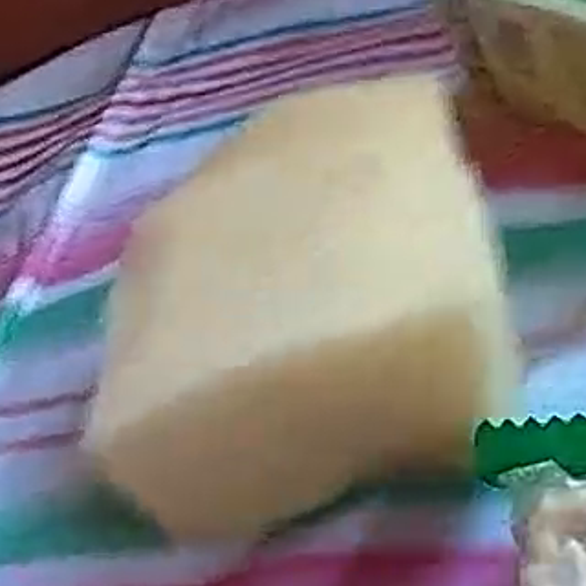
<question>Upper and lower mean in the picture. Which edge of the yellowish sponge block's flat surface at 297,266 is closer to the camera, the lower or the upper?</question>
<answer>Lower.</answer>
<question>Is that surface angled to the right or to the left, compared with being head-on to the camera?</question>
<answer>Left.</answer>
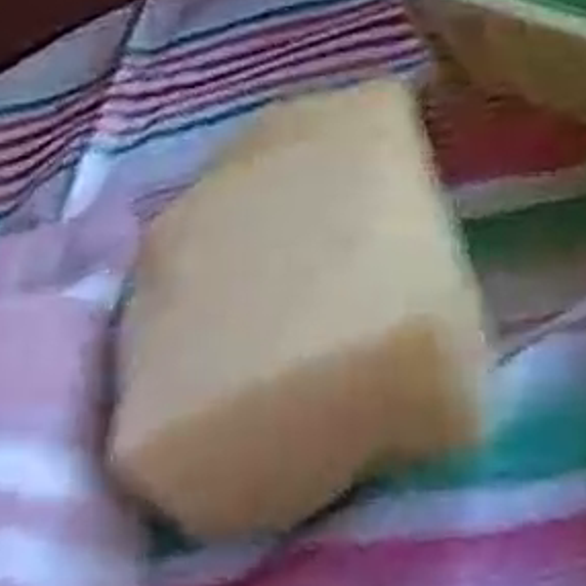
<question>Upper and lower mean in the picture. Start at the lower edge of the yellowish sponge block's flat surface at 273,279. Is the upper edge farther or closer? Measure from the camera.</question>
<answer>Farther.</answer>
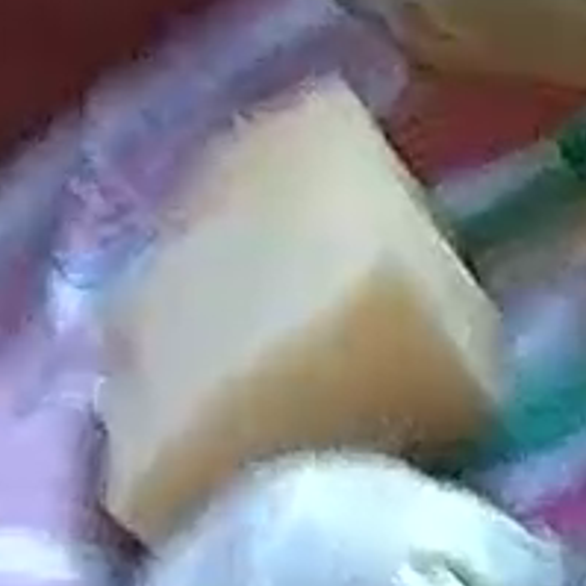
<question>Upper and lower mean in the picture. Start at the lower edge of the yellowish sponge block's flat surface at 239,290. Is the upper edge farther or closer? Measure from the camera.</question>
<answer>Farther.</answer>
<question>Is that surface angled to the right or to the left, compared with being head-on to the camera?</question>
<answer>Left.</answer>
